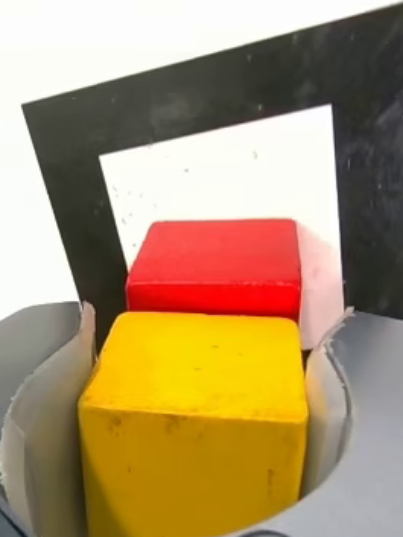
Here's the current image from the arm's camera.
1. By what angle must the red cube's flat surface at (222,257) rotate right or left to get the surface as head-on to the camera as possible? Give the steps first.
Normal (right, down, forward): x=-0.04, y=-0.92, z=-0.40
Result: Turn it right by 4°.
